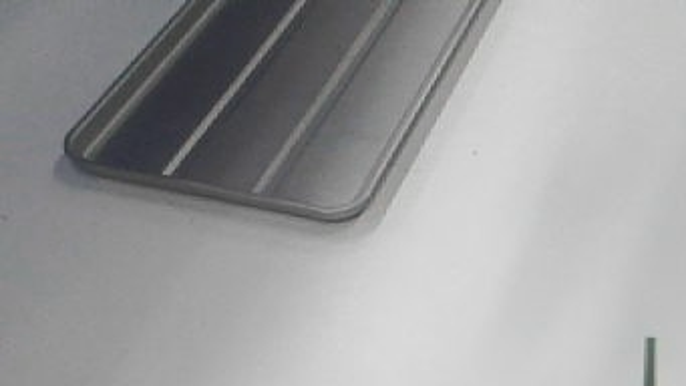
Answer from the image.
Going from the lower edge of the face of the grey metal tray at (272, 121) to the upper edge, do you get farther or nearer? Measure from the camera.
farther
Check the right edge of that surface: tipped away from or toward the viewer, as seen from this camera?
toward
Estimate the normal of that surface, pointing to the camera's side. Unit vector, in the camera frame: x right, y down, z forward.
x=-0.16, y=-0.75, z=-0.64
